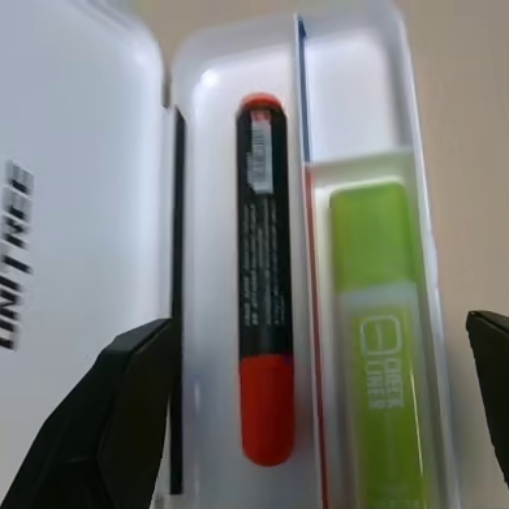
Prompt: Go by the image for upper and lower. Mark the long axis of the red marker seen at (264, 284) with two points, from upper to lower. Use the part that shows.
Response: (259, 95) and (269, 465)

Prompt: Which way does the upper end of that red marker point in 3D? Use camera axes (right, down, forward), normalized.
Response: x=-0.02, y=-0.94, z=0.34

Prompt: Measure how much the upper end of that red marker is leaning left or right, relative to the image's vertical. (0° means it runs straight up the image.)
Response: Left by 2°

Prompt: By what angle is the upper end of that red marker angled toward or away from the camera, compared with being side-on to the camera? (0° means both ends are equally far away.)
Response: Away by 19°

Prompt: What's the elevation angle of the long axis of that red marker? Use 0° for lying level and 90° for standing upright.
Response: 1°

